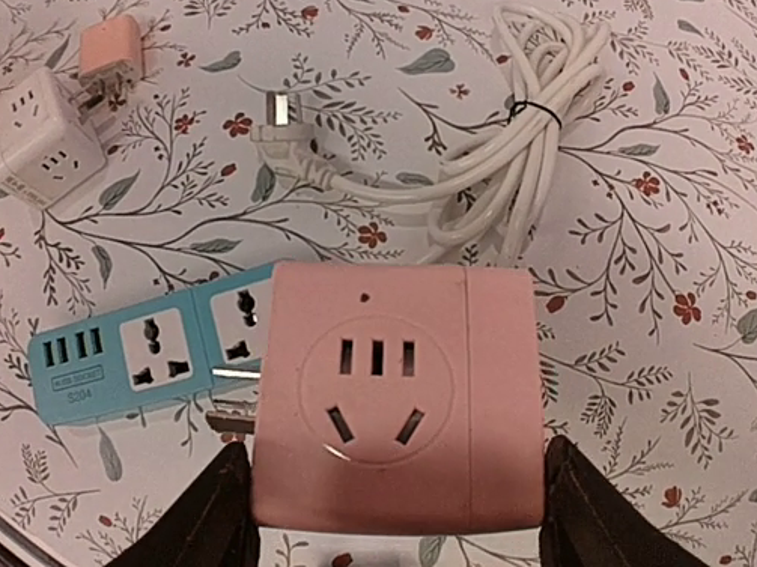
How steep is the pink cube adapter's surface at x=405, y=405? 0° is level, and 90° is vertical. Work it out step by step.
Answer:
Normal (right, down, forward): [-0.01, -0.38, -0.92]
Up: [-0.03, -0.21, -0.98]
Result: 10 deg.
